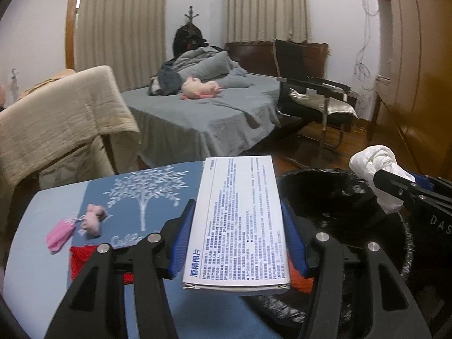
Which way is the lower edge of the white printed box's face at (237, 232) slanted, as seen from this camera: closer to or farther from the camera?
Closer.

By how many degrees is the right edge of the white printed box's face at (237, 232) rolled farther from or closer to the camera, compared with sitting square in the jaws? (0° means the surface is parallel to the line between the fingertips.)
1 degree closer.

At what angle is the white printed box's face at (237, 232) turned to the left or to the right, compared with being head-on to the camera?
1 degree left.

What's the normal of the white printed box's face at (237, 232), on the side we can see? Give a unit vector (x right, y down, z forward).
x=-0.05, y=-0.73, z=-0.68

